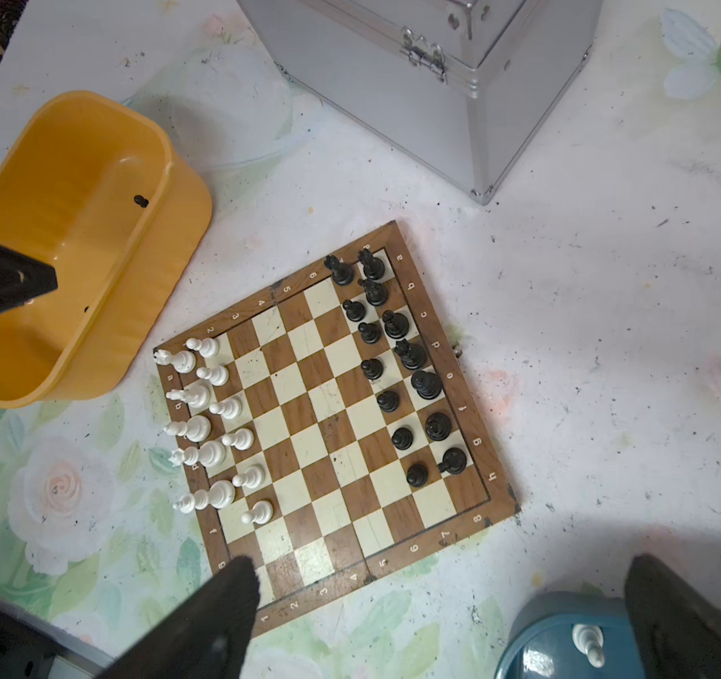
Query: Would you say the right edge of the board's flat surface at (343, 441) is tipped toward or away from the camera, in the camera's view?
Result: Toward.
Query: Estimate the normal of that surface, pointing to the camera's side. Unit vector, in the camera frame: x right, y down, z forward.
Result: x=-0.35, y=-0.21, z=-0.91
